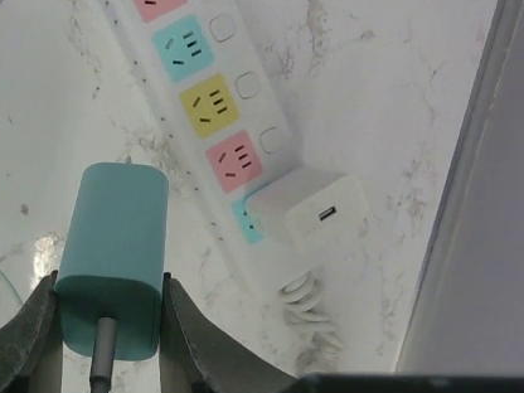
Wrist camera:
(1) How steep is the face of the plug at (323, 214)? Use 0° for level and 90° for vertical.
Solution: 3 degrees.
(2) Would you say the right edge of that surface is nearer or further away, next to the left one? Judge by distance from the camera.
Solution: Further away.
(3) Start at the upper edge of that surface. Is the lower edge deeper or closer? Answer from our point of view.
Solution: Deeper.
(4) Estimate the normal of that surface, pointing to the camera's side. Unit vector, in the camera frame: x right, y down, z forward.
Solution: x=0.47, y=0.12, z=-0.87
